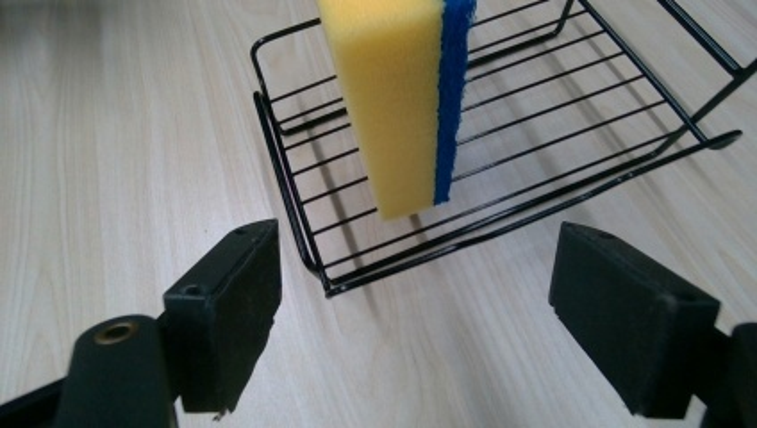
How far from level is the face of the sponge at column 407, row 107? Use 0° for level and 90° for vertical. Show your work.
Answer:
Normal (right, down, forward): x=0.22, y=0.89, z=-0.39
Up: x=-0.11, y=-0.39, z=-0.91
Result: 89 degrees
